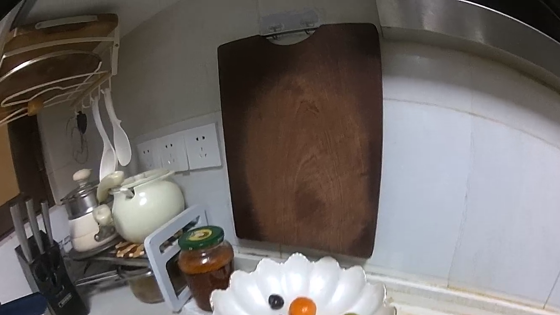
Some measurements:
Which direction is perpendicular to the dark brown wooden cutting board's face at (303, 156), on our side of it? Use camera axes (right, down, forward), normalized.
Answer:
(-0.41, 0.13, -0.90)
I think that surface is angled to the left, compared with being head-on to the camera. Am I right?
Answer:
yes
